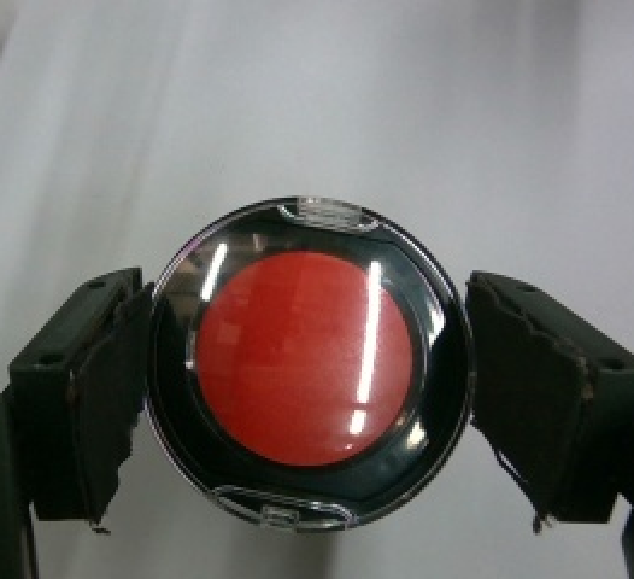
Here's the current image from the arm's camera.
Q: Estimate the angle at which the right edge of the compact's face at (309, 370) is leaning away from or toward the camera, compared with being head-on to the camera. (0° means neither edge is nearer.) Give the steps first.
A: Normal (right, down, forward): x=0.13, y=-0.30, z=-0.95
Result: 7° away from the camera.
